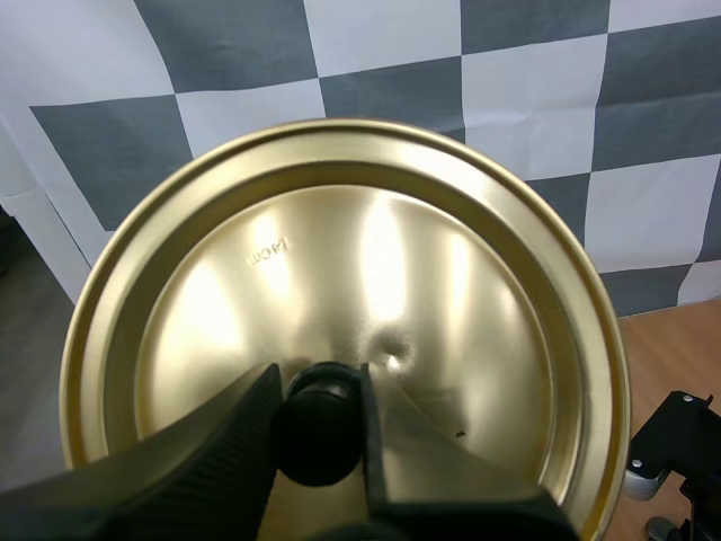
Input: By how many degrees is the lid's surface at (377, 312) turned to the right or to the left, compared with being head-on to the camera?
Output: Left by 2 deg
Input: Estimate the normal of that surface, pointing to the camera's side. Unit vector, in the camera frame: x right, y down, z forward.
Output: [-0.07, -0.05, -1.00]
